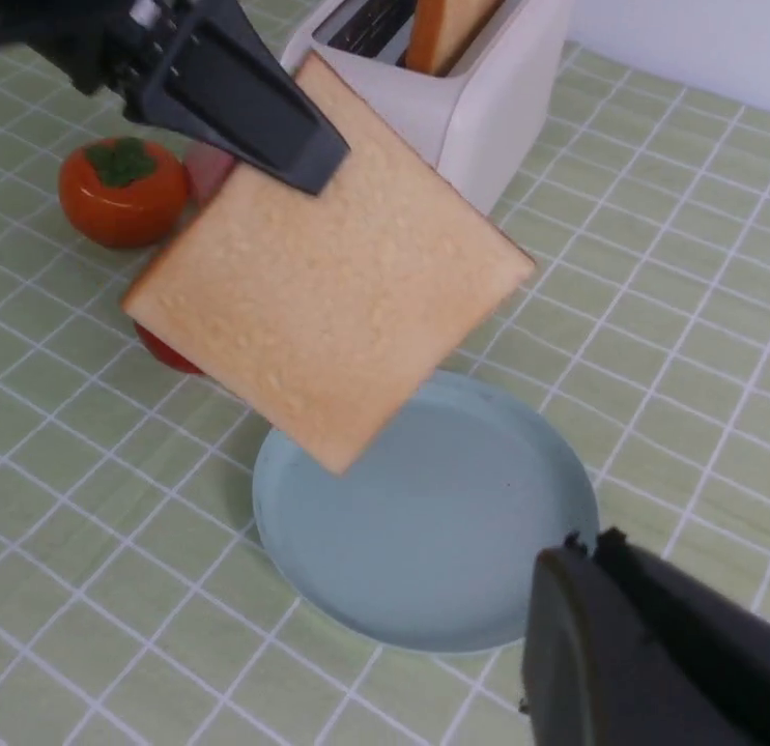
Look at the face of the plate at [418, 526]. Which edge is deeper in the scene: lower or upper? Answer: upper
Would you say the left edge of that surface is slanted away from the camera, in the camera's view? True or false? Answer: false
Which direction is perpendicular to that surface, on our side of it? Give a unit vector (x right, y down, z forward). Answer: [0.10, -0.66, -0.75]
